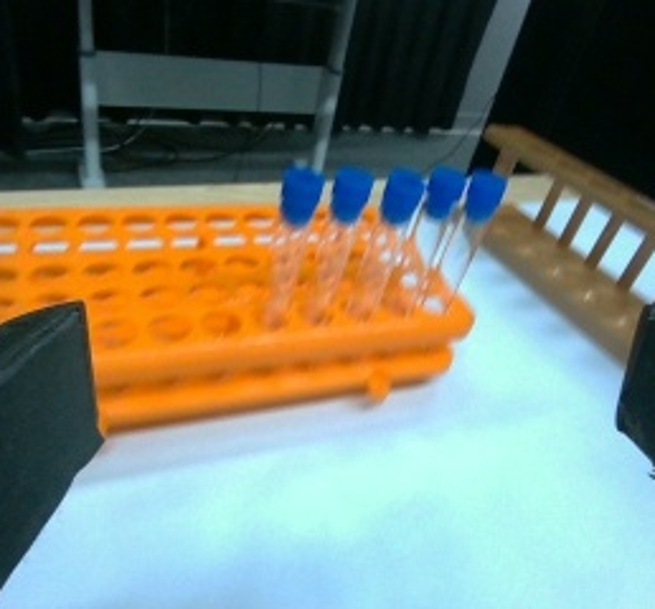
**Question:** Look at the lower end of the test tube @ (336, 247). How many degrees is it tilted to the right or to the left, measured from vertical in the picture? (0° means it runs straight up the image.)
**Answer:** left by 15 deg

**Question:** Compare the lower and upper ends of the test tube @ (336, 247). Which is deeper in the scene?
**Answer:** lower

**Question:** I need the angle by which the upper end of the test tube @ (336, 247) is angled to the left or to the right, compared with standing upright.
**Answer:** right by 1 deg

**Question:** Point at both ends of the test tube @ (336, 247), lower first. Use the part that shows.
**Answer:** (315, 323) and (357, 168)

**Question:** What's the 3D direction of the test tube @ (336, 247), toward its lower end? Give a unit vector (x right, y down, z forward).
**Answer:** (-0.22, 0.78, 0.59)

